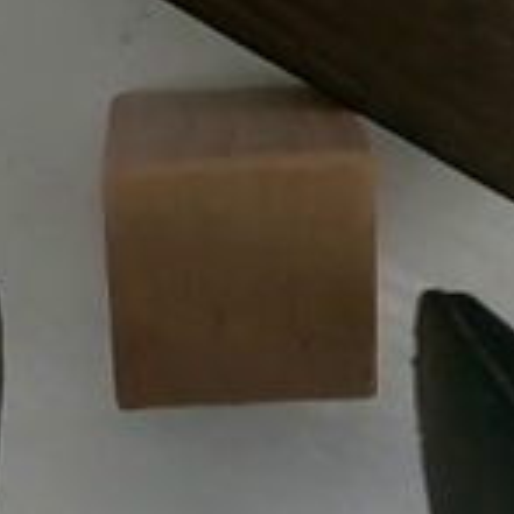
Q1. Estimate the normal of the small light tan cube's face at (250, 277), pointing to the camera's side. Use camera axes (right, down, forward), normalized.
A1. x=0.07, y=0.39, z=-0.92

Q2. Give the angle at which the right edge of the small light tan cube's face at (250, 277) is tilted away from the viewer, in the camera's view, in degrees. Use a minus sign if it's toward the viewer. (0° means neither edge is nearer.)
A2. 4

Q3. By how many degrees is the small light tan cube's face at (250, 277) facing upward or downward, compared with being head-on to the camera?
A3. 24 deg downward

